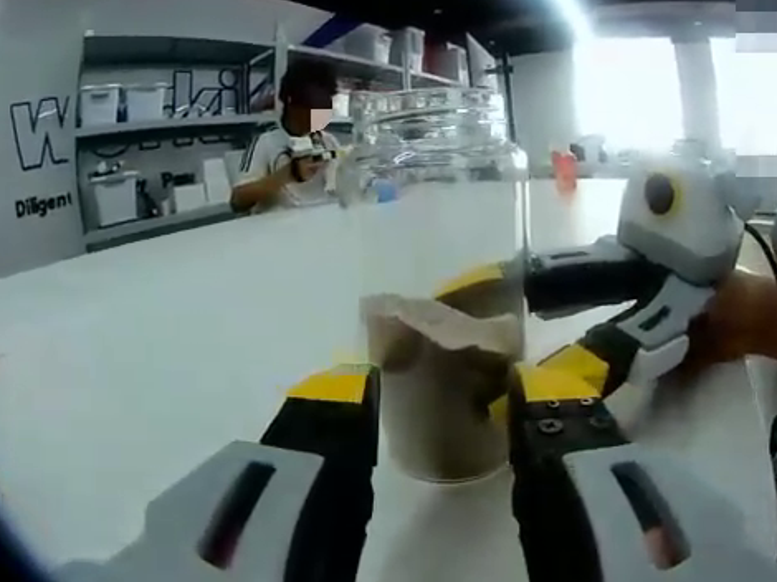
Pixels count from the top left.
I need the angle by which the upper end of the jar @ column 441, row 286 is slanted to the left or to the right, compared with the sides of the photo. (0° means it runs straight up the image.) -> to the left by 1°
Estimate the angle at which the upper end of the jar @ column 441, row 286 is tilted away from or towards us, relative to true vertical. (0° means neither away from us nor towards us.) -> away from us by 2°
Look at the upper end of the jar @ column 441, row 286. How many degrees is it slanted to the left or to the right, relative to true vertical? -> to the right by 3°
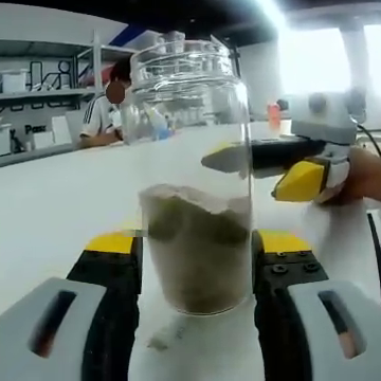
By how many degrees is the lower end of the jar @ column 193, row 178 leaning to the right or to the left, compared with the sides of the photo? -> to the right by 7°
